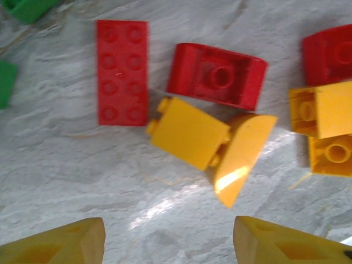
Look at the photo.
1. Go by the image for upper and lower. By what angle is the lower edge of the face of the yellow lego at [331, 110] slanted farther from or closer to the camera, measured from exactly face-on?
6 degrees farther
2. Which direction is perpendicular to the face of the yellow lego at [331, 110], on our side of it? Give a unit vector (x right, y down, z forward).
(0.05, 0.15, -0.99)
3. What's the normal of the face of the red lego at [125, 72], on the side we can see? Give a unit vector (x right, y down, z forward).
(0.09, 0.15, -0.99)
